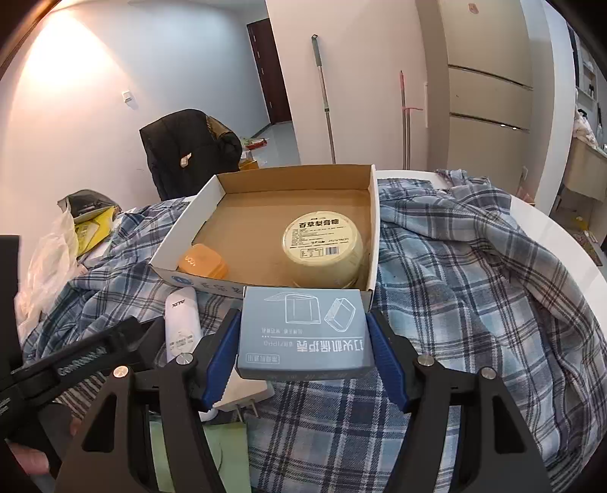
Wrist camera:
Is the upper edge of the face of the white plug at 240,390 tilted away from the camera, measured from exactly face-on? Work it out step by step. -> Normal (right, down, forward): (-0.15, -0.73, -0.67)
Result: yes
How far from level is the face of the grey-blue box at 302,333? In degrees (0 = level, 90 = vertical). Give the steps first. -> Normal (right, down, forward): (0.14, -0.68, -0.72)
Up: (-0.14, -0.70, -0.70)
Result: 16 degrees
